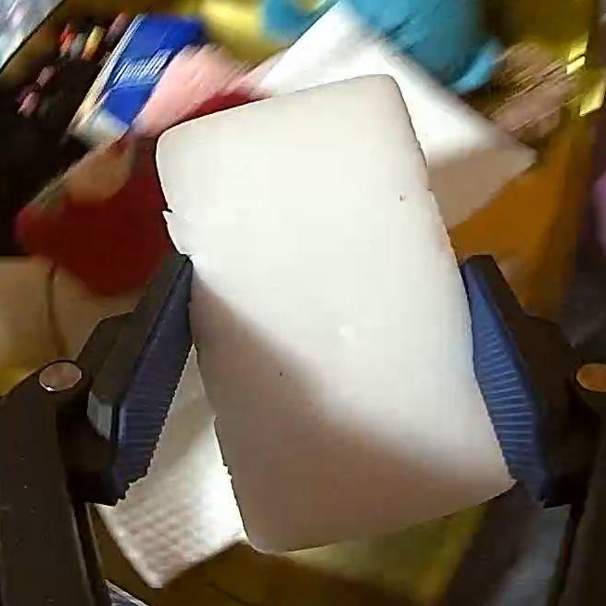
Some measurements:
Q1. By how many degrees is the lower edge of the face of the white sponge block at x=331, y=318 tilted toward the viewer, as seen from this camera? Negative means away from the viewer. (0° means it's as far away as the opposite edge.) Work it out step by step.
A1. Normal (right, down, forward): (-0.07, -0.03, -1.00)
Result: 0

